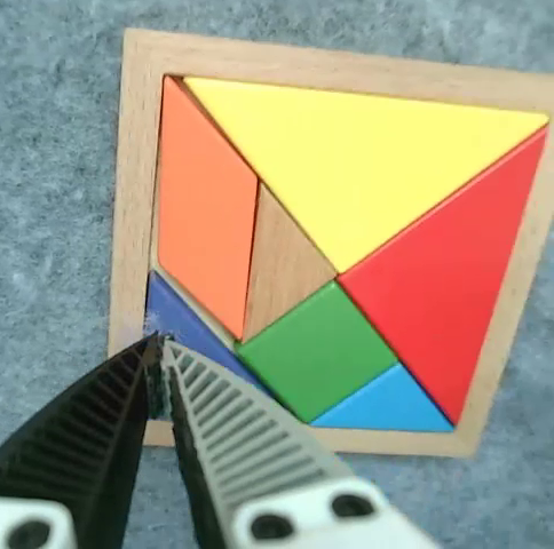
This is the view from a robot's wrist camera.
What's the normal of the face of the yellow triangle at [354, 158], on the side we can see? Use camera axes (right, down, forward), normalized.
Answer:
(0.22, 0.30, -0.93)
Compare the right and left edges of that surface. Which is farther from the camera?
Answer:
right
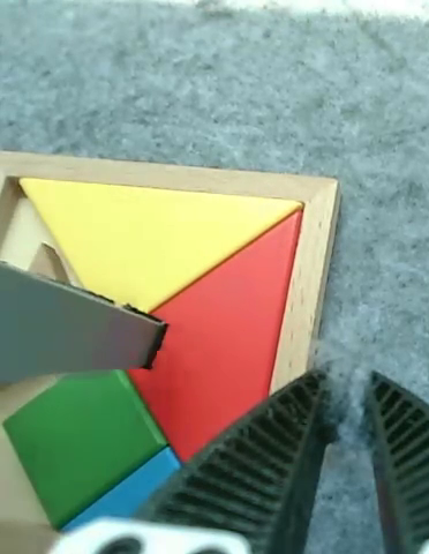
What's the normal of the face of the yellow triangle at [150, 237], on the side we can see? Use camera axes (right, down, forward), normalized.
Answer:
(-0.32, -0.34, -0.88)
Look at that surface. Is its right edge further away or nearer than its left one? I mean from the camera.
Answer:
nearer
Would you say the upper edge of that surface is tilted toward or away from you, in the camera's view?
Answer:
away
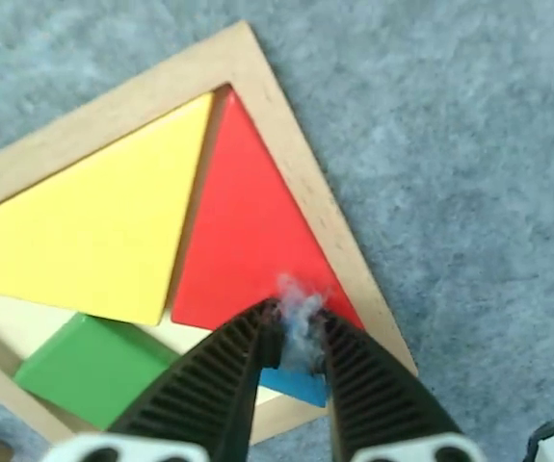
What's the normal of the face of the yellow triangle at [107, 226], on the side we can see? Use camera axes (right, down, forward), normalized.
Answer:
(0.01, 0.44, -0.90)
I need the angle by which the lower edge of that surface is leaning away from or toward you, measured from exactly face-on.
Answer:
27° away
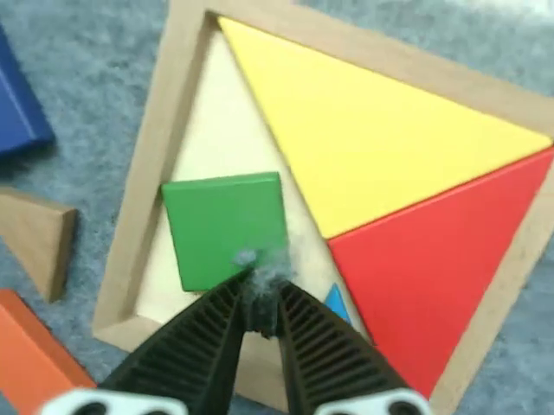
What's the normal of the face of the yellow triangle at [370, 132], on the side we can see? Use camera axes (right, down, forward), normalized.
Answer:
(-0.11, 0.22, -0.97)
